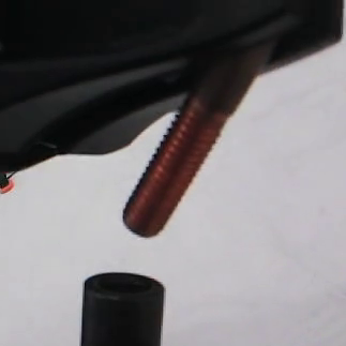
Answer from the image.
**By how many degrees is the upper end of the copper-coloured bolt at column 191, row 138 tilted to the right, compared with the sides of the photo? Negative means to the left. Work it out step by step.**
Ends: upper column 254, row 34; lower column 133, row 232
Result: 31

